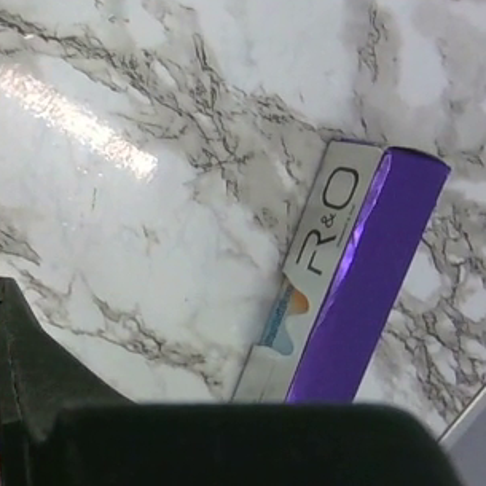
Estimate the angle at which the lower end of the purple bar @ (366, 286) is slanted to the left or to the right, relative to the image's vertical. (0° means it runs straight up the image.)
left by 22 degrees
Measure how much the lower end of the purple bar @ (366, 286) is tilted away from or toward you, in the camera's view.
away by 7 degrees
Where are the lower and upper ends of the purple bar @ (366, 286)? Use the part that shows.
(315, 414) and (420, 153)
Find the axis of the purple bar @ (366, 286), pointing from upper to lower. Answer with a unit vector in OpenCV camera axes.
x=-0.32, y=0.94, z=0.11
